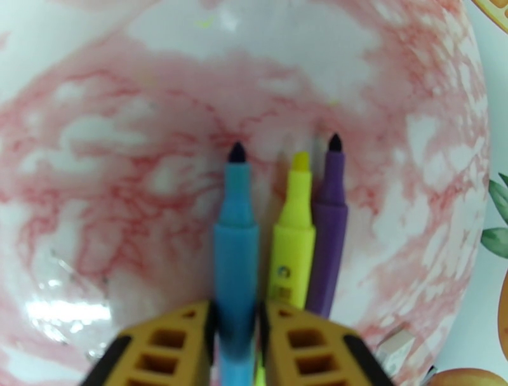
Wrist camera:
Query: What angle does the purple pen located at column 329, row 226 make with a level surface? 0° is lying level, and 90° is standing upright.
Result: 6°
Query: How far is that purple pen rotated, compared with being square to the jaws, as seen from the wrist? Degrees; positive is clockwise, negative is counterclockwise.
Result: 4
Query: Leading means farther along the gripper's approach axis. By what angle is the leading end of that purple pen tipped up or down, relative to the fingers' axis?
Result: 63° up
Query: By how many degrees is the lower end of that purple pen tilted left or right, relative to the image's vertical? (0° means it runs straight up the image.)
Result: 5° left
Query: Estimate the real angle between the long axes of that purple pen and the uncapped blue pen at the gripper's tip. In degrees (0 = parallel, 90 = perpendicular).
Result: 4°
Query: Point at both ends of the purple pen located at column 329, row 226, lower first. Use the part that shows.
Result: column 316, row 317 and column 334, row 134
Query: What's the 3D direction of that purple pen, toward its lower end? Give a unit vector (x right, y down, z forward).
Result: (-0.05, 1.00, 0.05)
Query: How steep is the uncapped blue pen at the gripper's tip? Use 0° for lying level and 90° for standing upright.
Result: 4°
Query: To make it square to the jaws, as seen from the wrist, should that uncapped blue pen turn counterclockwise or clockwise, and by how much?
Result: turn it 1° counterclockwise
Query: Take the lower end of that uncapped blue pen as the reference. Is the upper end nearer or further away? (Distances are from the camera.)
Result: nearer
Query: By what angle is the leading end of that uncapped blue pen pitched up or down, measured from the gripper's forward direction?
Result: 67° up
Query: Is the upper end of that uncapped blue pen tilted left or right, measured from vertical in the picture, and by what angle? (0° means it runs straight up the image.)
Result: 0°
